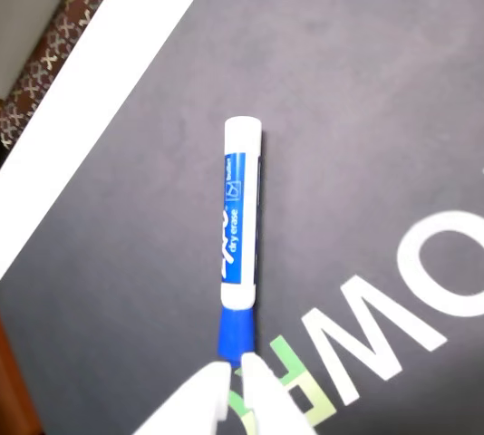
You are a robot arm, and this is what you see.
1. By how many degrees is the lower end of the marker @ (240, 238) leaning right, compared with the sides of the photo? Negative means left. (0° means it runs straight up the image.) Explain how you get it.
Ends: lower (235, 366); upper (244, 116)
Result: -2
